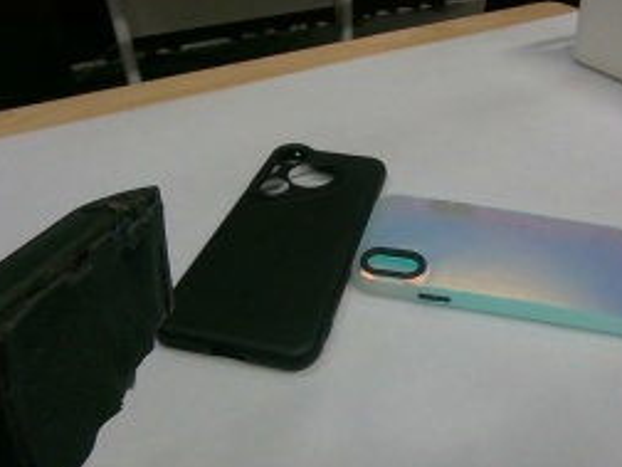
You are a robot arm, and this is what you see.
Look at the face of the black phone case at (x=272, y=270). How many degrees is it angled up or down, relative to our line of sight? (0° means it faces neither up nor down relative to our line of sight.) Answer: 47 deg up.
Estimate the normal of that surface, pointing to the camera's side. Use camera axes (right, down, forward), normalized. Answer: (-0.04, -0.77, -0.64)
